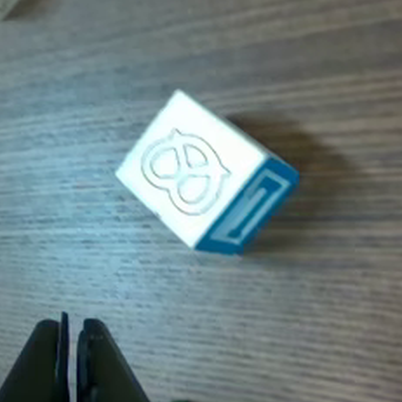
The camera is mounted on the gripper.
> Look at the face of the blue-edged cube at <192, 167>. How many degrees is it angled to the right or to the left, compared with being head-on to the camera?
to the left by 24 deg
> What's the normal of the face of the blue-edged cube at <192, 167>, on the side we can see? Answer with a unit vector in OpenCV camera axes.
[-0.38, -0.13, -0.92]
